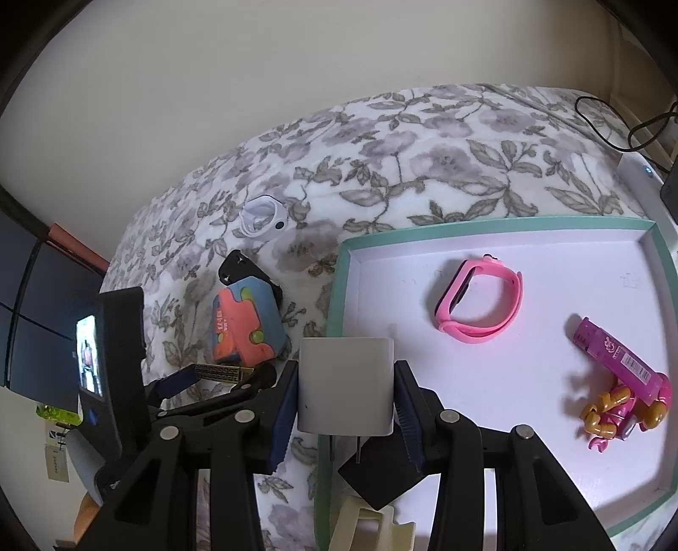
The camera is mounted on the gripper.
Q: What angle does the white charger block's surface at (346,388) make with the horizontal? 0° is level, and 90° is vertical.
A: 19°
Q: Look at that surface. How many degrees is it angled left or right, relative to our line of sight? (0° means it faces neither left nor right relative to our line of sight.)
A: 5° left
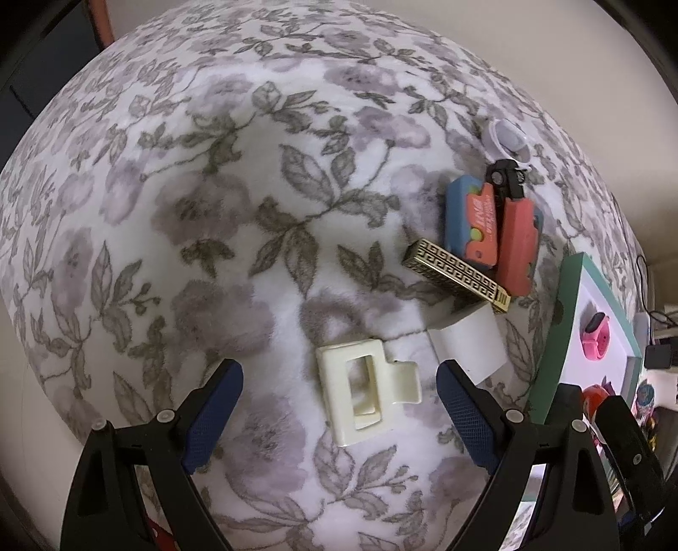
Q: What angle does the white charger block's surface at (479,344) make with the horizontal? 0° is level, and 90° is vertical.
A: 1°
